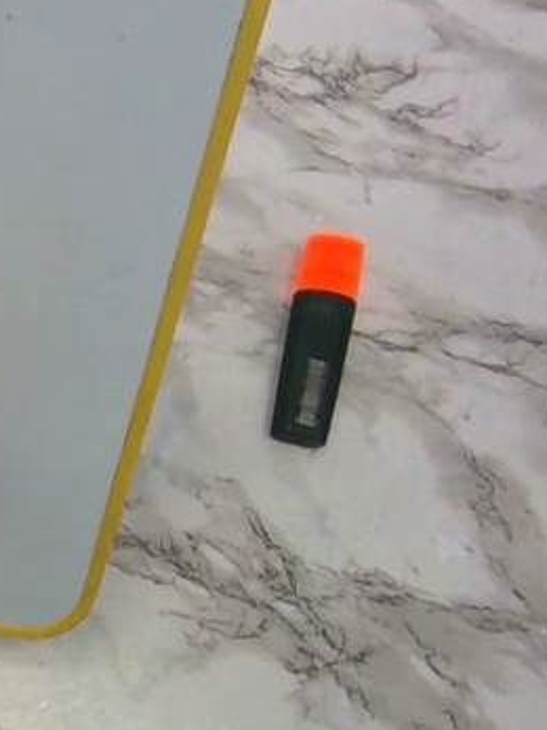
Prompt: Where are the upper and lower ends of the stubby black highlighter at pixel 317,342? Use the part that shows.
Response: 338,234 and 296,445

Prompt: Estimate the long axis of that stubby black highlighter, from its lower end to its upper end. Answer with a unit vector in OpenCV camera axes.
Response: x=0.15, y=-0.88, z=0.45

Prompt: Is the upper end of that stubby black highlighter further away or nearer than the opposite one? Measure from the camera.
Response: Further away

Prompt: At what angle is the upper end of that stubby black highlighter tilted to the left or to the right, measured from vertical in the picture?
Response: 11° right

